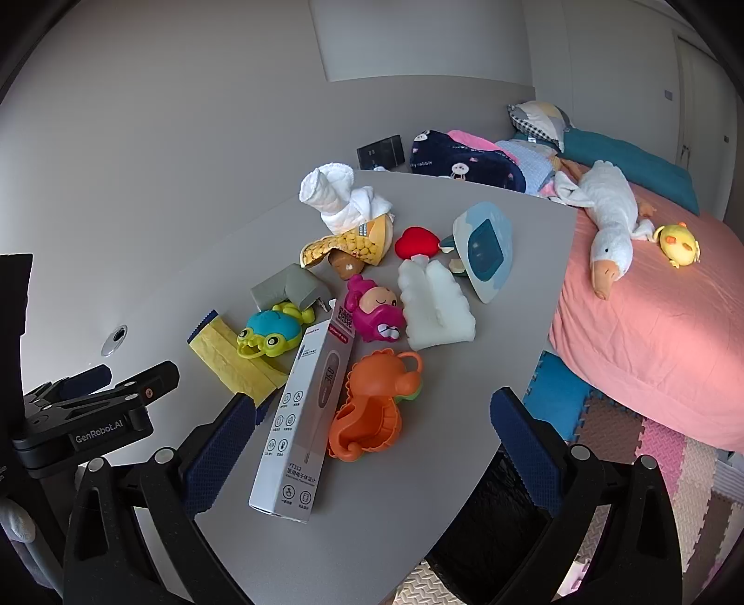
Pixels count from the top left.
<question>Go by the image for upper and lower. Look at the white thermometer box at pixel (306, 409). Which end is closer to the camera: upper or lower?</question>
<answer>lower</answer>
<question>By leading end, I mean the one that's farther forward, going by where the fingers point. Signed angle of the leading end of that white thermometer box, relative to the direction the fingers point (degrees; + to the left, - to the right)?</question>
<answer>-11</answer>
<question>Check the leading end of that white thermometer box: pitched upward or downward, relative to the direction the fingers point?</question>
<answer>up</answer>
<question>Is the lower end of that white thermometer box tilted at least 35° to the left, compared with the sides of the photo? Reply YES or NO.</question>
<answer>NO</answer>
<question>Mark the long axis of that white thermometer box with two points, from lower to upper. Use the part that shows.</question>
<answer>(274, 516) and (342, 302)</answer>
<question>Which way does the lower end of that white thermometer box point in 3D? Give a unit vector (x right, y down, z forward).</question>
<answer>[-0.17, 0.69, -0.71]</answer>
